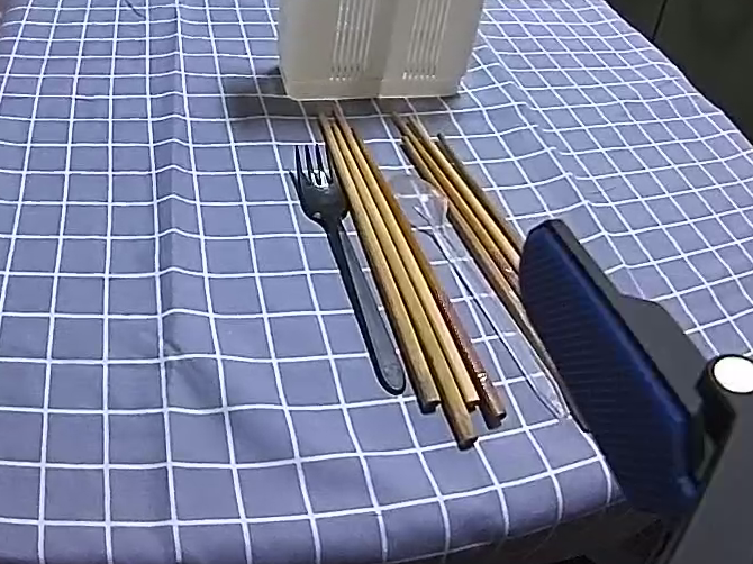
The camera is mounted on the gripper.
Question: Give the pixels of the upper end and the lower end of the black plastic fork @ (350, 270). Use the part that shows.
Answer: (300, 146) and (398, 394)

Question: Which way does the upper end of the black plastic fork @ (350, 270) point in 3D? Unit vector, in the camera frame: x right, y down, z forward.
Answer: [-0.32, -0.74, 0.59]

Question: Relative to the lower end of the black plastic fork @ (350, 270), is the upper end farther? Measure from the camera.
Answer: Yes

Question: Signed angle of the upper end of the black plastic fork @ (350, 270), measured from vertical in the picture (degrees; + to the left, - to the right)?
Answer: 22

